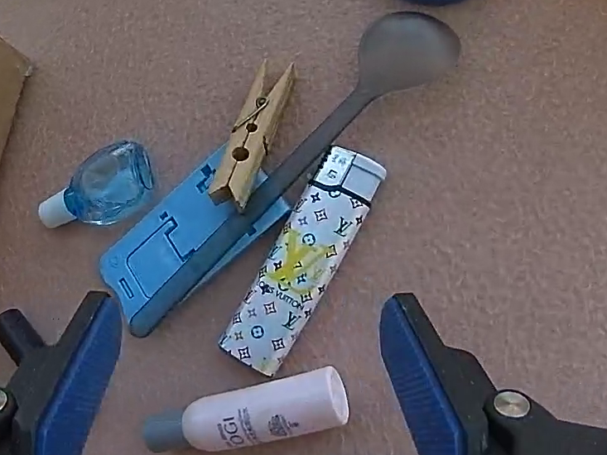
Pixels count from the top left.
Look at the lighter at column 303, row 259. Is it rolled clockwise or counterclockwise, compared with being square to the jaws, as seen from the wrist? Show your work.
Ends: upper column 357, row 152; lower column 245, row 364
Axis, lower to upper (right, down, forward): x=0.46, y=-0.89, z=0.05
Fingers: x=-0.10, y=-0.37, z=0.93
Result: clockwise
